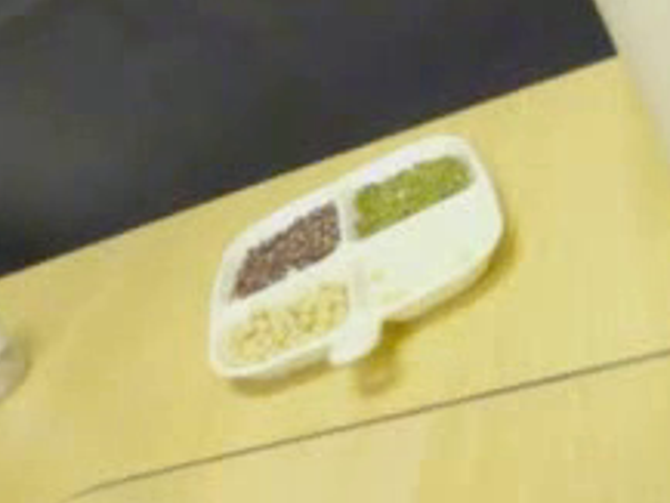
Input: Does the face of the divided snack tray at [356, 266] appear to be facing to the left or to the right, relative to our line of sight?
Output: to the left
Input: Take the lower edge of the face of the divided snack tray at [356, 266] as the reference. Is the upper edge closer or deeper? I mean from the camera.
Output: deeper
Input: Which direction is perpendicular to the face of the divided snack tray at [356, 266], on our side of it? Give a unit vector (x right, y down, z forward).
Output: (-0.54, -0.71, -0.44)
